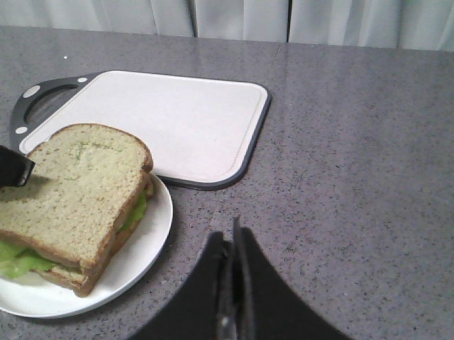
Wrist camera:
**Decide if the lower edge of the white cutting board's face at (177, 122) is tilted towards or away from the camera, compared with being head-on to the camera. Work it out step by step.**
Normal (right, down, forward): x=-0.05, y=-0.74, z=-0.67
Result: Towards.

